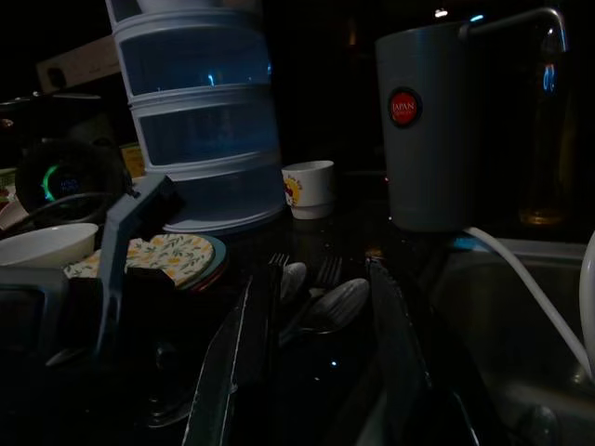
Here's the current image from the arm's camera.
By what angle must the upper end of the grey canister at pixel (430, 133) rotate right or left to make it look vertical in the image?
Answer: turn it 2° right
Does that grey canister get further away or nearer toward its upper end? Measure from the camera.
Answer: nearer
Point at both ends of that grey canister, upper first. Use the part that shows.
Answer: (427, 25) and (433, 231)
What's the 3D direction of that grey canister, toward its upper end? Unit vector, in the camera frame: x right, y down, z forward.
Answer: [-0.15, -0.92, -0.36]
